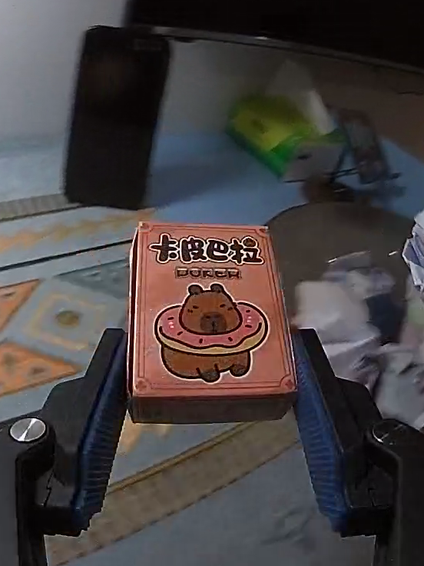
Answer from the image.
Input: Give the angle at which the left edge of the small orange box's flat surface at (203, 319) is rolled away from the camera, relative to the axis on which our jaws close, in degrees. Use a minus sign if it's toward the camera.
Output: -7
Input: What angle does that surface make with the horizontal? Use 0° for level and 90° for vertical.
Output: 16 deg
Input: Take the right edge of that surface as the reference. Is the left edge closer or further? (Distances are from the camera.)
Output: Closer
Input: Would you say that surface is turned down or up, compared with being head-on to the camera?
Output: Up
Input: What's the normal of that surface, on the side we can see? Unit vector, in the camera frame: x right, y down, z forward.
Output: x=0.14, y=-0.55, z=-0.82
